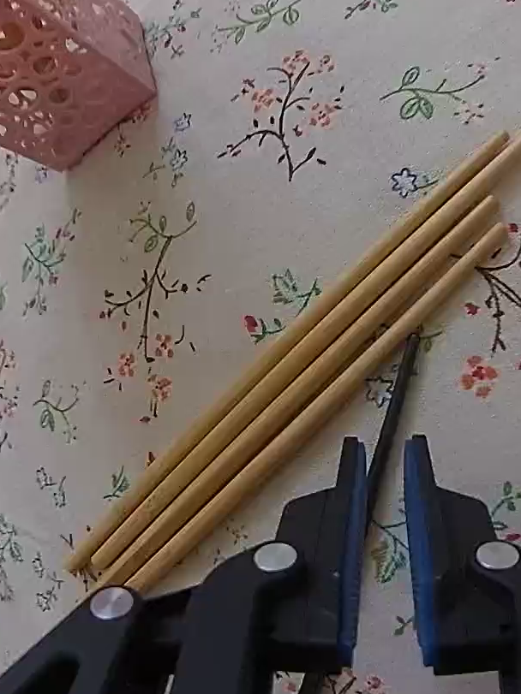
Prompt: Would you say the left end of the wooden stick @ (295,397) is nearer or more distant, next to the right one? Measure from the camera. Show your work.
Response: Ends: left (97,591); right (496,201)
Axis, right to left (right, down, forward): x=-0.67, y=0.68, z=0.29
Result: more distant

